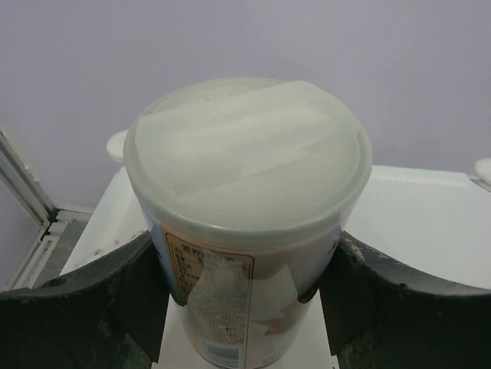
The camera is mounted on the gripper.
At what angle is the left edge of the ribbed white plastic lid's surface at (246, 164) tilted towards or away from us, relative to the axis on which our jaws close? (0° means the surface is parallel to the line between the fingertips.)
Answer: 3° towards us
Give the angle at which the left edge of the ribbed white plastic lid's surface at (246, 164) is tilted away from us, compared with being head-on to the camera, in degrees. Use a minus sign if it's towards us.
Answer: -4
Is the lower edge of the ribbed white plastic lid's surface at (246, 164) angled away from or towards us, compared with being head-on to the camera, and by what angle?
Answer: 46° towards us
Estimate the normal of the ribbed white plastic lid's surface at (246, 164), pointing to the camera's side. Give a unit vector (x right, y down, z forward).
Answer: (0.04, -0.67, -0.74)
